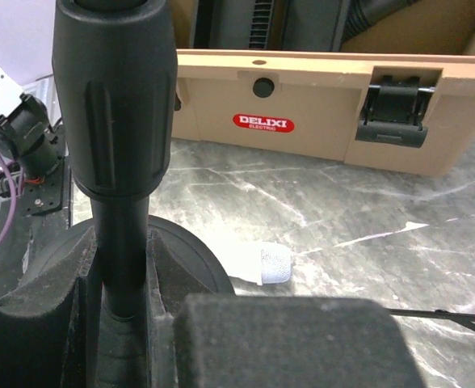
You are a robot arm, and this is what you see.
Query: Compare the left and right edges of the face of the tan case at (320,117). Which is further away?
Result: left
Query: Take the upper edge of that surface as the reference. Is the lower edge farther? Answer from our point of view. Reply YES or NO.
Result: YES
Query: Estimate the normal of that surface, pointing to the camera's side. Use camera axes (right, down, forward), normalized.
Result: [-0.31, 0.86, -0.41]
